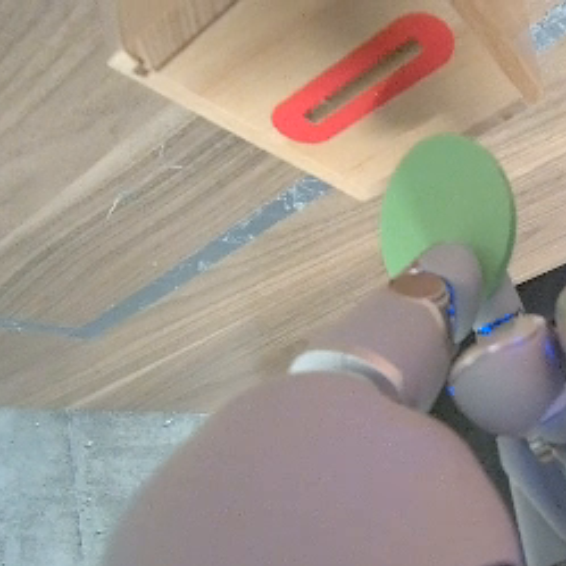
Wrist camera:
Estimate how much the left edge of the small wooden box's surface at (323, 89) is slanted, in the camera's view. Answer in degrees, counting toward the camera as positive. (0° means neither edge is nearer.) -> 6
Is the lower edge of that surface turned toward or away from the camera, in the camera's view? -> Away.
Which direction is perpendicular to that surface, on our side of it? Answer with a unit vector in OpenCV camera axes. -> [0.09, 0.89, -0.44]
